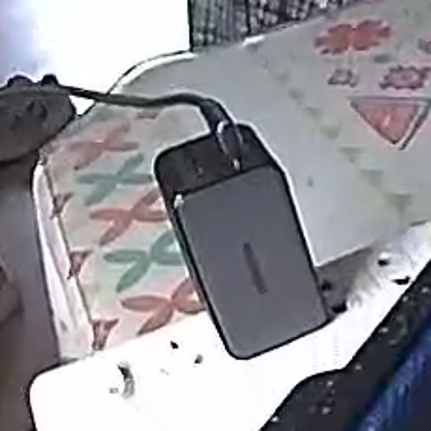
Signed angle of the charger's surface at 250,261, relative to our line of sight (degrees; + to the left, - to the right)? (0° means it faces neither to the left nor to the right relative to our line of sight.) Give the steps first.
Normal (right, down, forward): x=0.21, y=0.40, z=-0.89
Result: -16
